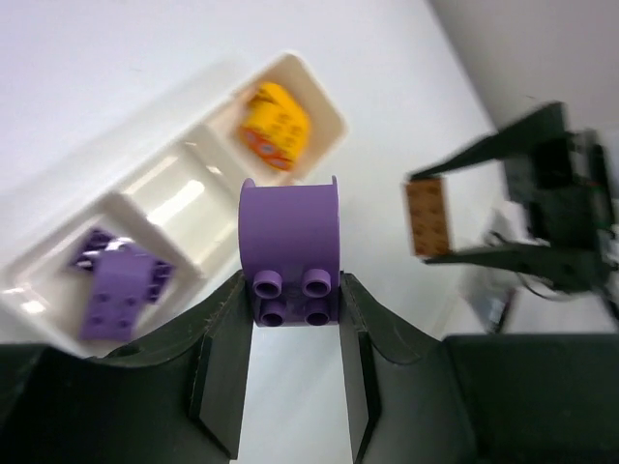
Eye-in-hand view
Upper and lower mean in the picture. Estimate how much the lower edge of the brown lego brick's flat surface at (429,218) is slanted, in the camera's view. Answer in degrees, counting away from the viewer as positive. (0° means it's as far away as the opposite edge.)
11
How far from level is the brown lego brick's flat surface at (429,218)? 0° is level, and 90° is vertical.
65 deg.
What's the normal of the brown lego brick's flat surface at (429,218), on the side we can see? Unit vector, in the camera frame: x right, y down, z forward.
x=-0.39, y=0.22, z=-0.90
